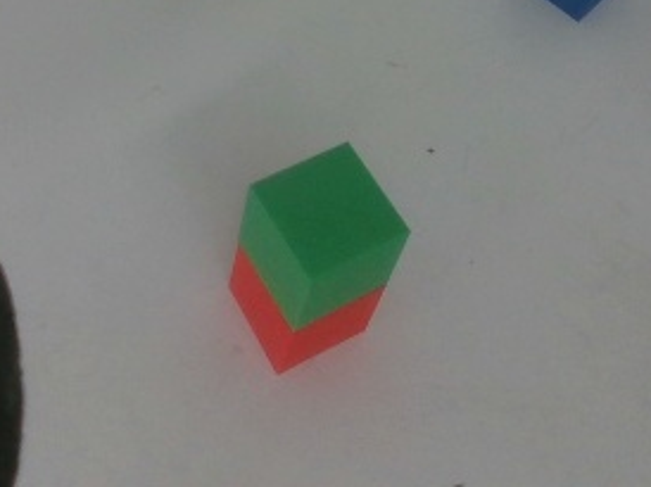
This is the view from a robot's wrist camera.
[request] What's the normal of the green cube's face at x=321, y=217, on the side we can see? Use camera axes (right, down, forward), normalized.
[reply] x=0.13, y=-0.36, z=-0.93
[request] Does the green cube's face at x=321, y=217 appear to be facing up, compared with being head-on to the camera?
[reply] Yes.
